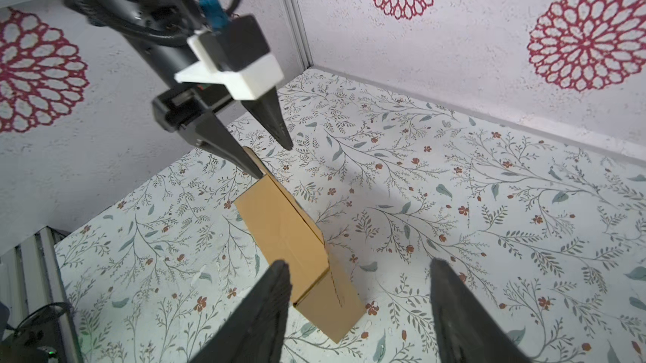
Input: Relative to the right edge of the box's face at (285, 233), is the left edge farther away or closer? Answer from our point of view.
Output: Farther away
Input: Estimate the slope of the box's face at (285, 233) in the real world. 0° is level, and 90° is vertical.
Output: 6°
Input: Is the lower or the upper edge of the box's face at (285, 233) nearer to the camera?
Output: The lower edge
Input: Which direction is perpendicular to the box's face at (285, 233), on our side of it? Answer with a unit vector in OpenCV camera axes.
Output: (-0.30, -0.55, -0.78)
